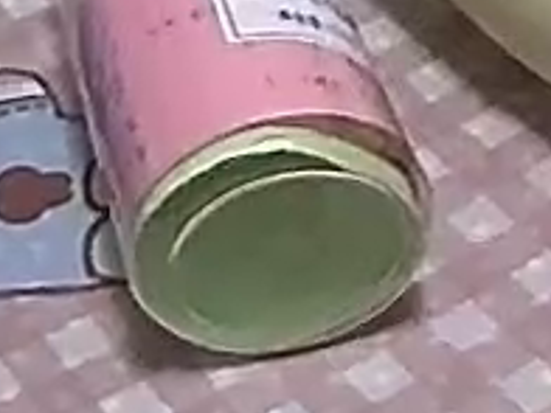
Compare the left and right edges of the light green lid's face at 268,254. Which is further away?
The right edge.
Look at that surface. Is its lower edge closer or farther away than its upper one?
Farther away.
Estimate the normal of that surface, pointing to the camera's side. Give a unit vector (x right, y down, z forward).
(0.23, 0.66, -0.72)
